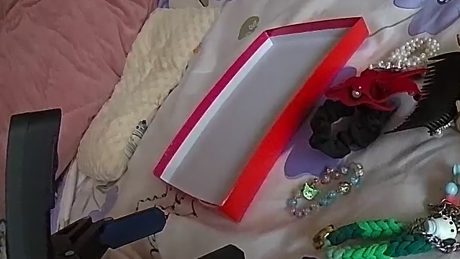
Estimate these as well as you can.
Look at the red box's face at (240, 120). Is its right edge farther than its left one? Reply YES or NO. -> NO
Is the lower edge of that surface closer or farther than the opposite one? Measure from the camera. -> closer
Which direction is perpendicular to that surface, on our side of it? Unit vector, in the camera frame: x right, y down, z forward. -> (-0.62, -0.65, -0.44)
